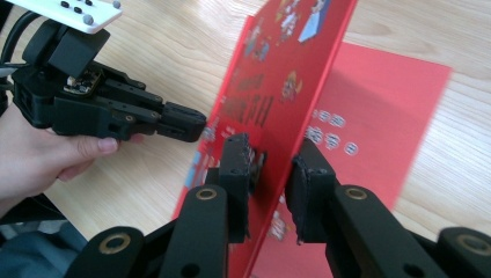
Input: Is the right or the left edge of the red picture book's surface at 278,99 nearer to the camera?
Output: Right
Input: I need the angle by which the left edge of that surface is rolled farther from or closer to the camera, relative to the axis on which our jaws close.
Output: Farther by 63 degrees
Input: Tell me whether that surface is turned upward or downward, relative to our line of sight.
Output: Up
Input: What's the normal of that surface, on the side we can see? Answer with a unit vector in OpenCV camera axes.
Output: [-0.89, -0.31, -0.34]
